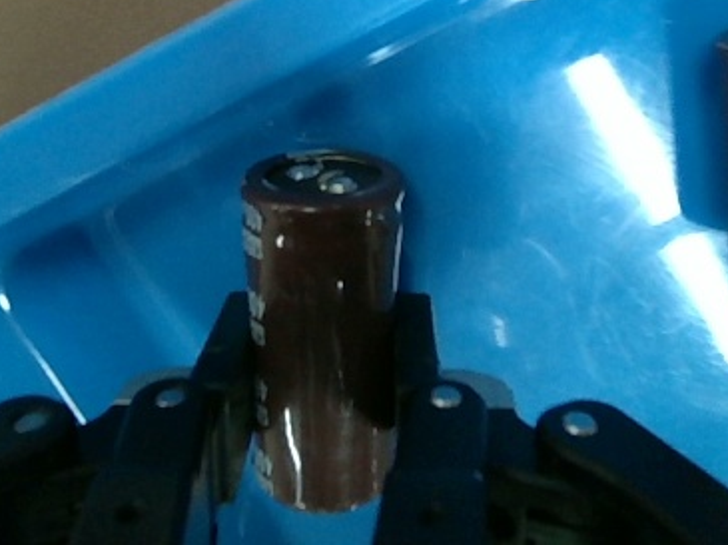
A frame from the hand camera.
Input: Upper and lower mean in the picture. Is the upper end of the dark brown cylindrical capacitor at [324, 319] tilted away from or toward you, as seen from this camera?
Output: Toward.
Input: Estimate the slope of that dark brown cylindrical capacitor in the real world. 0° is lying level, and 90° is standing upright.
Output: 1°.
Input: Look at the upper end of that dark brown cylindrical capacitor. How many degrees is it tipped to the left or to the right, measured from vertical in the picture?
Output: 1° left.
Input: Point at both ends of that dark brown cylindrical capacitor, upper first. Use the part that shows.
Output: [322, 150] and [326, 510]
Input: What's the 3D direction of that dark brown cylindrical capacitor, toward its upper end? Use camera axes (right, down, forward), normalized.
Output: x=0.00, y=-0.91, z=-0.42
